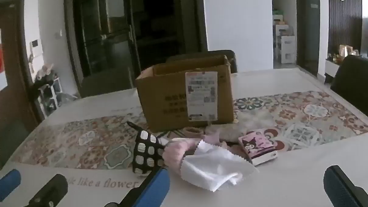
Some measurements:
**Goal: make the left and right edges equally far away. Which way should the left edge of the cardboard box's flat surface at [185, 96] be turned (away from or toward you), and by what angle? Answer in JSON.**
{"turn": "toward", "degrees": 7}

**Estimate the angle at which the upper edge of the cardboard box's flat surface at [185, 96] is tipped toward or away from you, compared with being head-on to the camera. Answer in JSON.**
{"direction": "toward", "degrees": 23}

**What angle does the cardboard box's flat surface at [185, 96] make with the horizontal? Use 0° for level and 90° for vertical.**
90°

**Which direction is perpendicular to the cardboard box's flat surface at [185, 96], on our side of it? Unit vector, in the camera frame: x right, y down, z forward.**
(-0.12, 0.42, -0.90)

